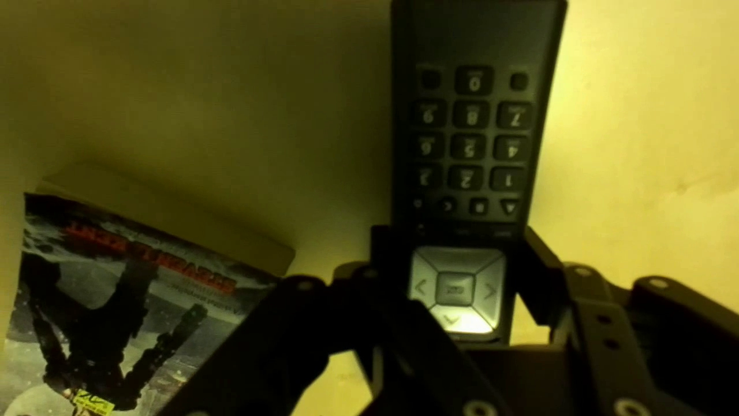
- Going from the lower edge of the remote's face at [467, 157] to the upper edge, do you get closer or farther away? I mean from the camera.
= Closer
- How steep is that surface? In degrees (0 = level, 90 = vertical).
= 3°
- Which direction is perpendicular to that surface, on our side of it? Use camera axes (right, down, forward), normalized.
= (-0.07, 0.33, -0.94)
